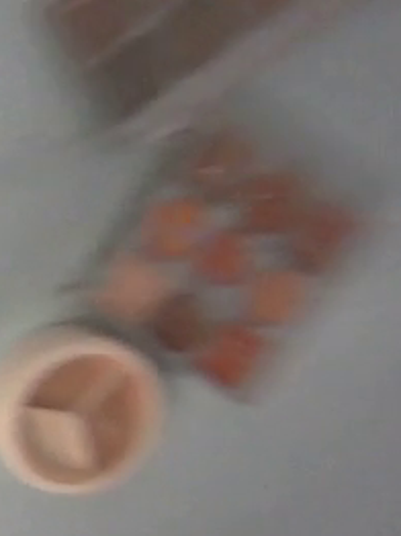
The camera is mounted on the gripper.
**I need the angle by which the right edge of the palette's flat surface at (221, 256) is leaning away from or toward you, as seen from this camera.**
37° away from me

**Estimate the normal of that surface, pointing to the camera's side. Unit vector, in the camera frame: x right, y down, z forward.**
(0.57, 0.18, -0.80)

